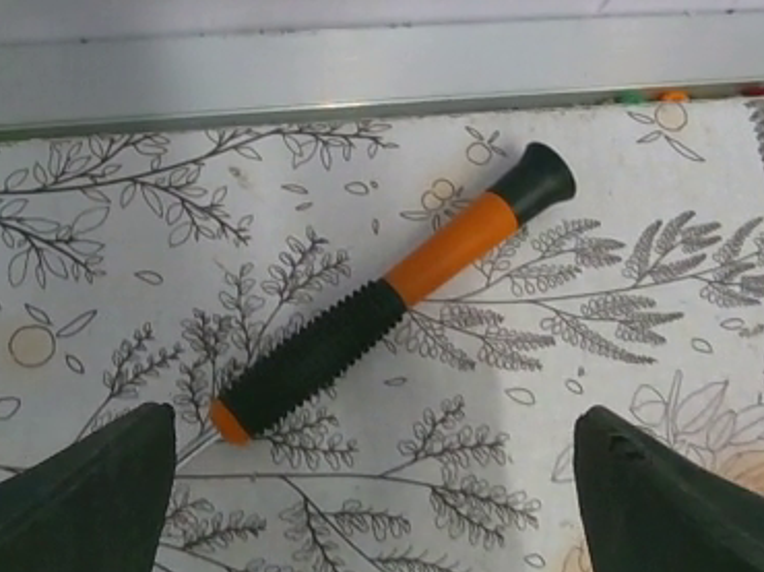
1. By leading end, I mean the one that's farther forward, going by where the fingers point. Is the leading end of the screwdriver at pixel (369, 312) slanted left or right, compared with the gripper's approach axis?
Right
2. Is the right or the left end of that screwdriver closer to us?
The left end
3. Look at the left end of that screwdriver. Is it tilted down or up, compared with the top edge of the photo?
Down
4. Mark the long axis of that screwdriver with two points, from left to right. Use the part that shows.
(173, 464) and (564, 161)
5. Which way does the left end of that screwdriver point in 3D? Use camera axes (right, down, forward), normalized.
x=-0.77, y=0.59, z=-0.22
